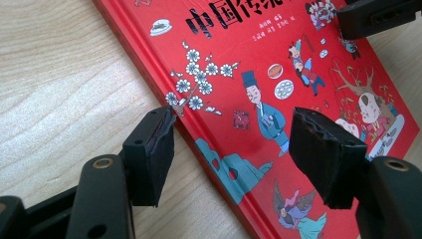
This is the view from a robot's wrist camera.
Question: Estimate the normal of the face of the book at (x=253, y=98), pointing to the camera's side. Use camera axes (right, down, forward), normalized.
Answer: (0.39, -0.19, -0.90)

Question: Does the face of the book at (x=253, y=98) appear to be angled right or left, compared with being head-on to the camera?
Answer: Right

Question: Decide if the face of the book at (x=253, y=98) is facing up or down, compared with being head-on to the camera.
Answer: Up

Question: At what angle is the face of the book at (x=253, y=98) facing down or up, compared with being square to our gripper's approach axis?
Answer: Up by 30 deg

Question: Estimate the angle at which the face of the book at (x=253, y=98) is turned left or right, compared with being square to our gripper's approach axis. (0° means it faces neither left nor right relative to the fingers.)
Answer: Right by 26 deg

